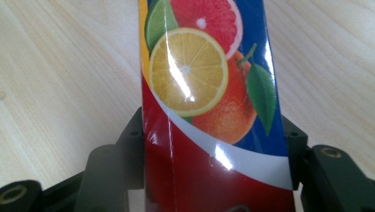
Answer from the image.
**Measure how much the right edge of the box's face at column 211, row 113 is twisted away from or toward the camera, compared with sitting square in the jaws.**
Toward by 2°

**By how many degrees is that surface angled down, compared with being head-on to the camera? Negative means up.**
-5

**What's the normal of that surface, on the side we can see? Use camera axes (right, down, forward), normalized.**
x=-0.03, y=-0.13, z=-0.99

